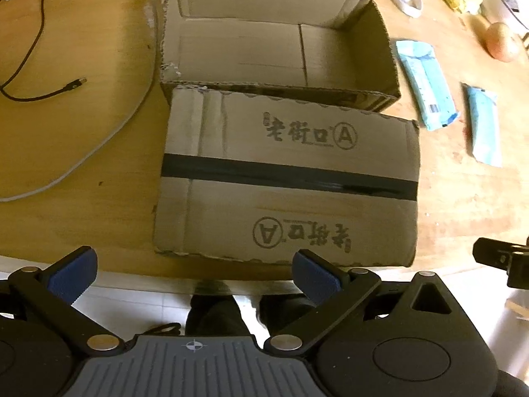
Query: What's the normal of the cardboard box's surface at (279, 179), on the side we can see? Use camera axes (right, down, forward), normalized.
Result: x=0.20, y=-0.09, z=-0.98
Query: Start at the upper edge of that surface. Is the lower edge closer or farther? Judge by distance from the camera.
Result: closer
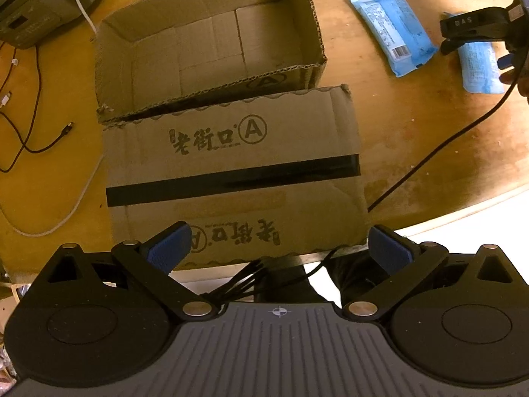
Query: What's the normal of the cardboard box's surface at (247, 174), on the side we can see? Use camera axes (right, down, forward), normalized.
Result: x=-0.08, y=0.09, z=-0.99
